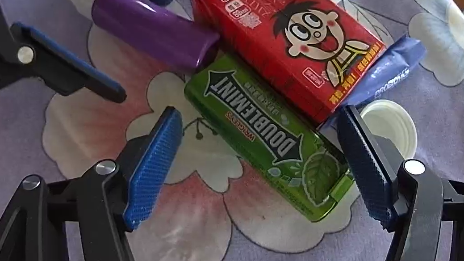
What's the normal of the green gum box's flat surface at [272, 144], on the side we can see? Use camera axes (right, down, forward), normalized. x=-0.01, y=-0.23, z=-0.97
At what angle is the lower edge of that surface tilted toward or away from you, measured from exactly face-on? 10° toward me.
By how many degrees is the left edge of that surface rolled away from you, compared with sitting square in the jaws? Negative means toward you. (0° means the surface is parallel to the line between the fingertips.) -4
